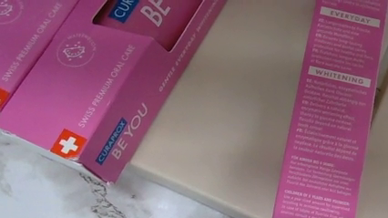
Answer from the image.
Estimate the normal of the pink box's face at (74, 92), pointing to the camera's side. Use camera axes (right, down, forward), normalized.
x=-0.19, y=-0.45, z=-0.87
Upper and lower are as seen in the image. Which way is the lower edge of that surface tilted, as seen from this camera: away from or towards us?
Towards.
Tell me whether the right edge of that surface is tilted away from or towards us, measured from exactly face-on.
Towards.
